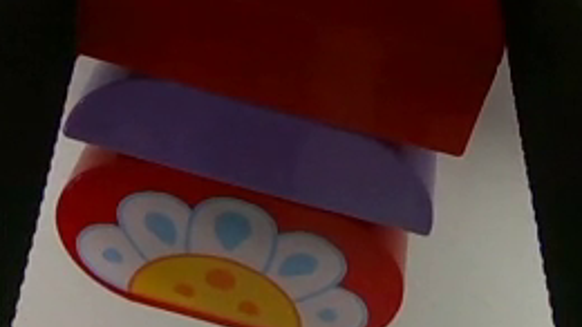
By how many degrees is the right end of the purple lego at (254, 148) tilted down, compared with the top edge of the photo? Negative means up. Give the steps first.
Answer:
Ends: right (436, 199); left (74, 96)
Result: 16
